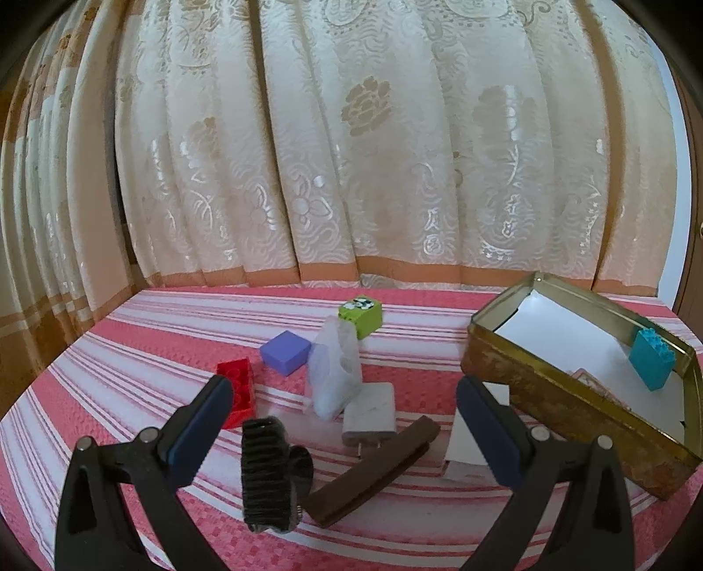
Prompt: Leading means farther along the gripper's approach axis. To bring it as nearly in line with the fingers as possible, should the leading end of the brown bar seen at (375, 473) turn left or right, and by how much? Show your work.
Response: Ends: right (435, 421); left (310, 517)
Axis, left to right (right, down, forward): [0.77, -0.28, 0.58]
Fingers: [-0.04, -0.21, 0.98]
Result: turn it 53° left

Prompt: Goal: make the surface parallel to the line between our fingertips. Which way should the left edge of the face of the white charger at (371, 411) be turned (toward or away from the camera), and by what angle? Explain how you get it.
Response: Normal (right, down, forward): [-0.04, -0.90, -0.44]
Line between the fingertips: [1.00, 0.01, 0.04]
Result: turn it 4° toward the camera

